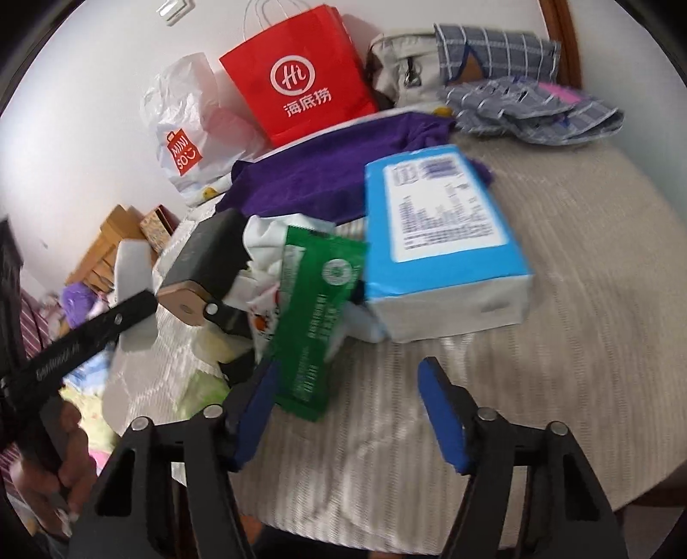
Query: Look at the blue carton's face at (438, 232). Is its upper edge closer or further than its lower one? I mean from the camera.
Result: further
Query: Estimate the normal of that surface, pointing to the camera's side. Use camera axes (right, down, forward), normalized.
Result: [-0.36, -0.59, -0.73]
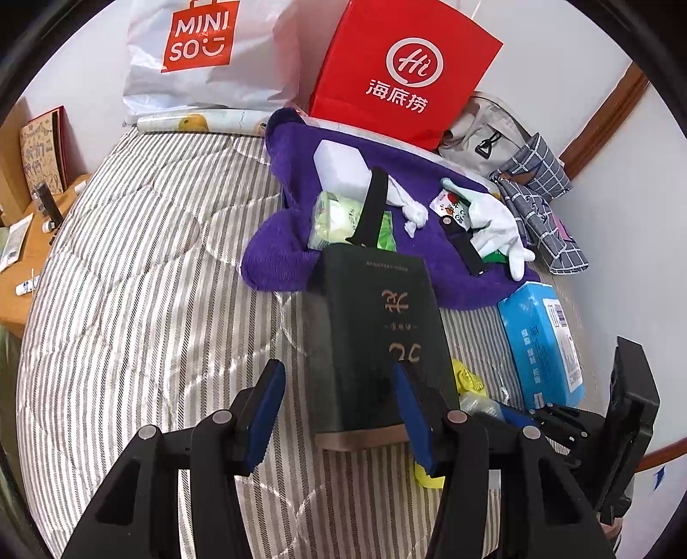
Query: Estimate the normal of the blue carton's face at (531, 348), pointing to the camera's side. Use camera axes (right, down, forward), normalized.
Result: [-0.94, -0.01, -0.33]
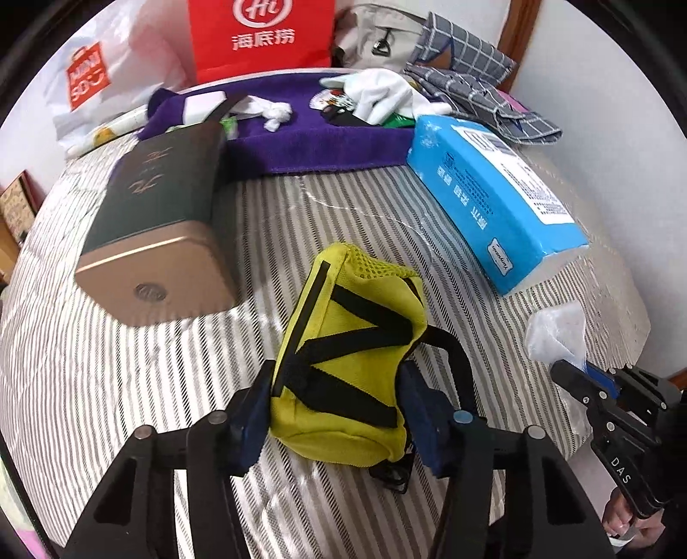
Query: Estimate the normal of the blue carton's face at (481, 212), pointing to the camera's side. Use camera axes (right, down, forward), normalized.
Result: [-0.94, 0.25, -0.21]
